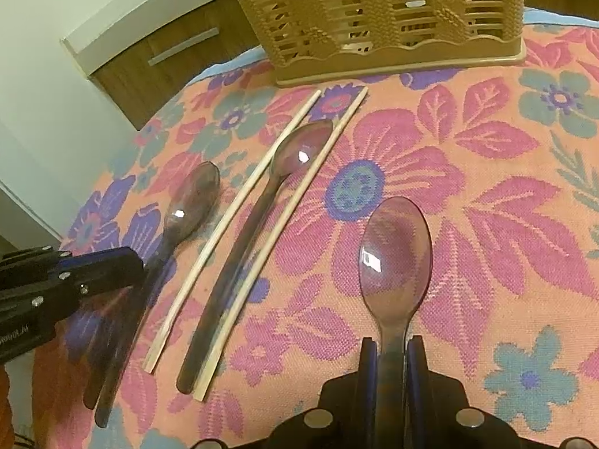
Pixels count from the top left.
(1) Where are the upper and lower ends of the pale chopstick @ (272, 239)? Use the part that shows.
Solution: (367, 88) and (195, 399)
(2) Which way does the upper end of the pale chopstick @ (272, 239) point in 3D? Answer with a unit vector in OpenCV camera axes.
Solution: [0.46, -0.82, 0.35]
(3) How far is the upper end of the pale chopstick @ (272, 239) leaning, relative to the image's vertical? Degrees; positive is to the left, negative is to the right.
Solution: -29
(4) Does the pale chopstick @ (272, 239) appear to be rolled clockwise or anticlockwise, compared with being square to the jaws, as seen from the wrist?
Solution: Clockwise
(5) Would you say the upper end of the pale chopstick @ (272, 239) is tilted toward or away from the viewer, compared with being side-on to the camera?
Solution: Away from the viewer
